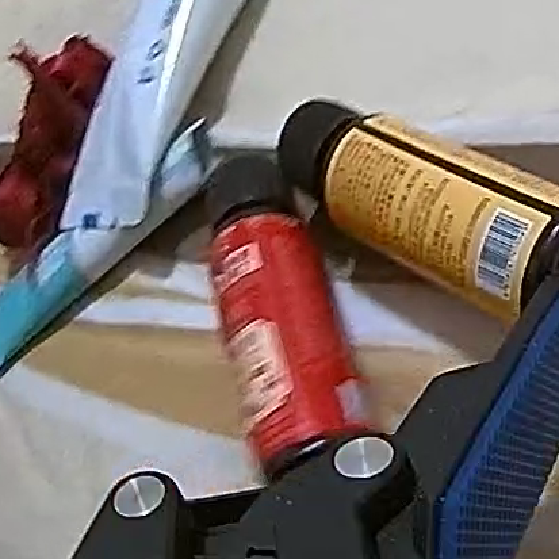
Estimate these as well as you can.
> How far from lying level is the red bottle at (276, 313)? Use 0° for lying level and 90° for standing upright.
3 degrees
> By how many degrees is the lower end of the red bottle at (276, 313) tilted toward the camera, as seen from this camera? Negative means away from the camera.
41
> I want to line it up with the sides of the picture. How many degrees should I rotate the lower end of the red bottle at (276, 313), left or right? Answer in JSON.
{"turn": "left", "degrees": 14}
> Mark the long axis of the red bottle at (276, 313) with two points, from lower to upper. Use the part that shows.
(320, 466) and (244, 156)
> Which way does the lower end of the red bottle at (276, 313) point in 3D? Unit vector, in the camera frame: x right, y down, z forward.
x=0.17, y=0.73, z=-0.66
